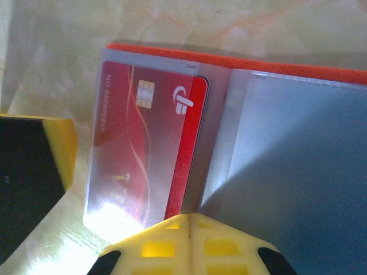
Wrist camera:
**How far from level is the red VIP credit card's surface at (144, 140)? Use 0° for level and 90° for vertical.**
0 degrees

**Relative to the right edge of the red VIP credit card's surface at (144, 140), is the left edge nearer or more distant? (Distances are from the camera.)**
more distant

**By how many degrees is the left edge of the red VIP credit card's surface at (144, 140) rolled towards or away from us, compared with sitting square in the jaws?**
27 degrees away from us

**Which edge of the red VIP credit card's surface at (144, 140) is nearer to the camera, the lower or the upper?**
the upper edge

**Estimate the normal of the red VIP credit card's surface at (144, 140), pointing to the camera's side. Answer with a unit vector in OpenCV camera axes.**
x=-0.47, y=0.12, z=-0.87

